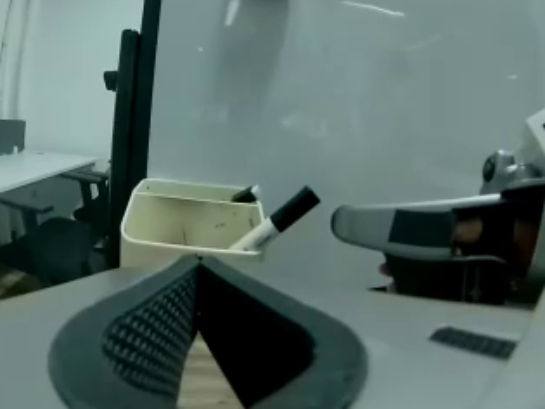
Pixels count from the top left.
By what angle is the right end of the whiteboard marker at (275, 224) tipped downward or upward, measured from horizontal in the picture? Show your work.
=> Ends: right (314, 194); left (234, 253)
Result: 37° upward
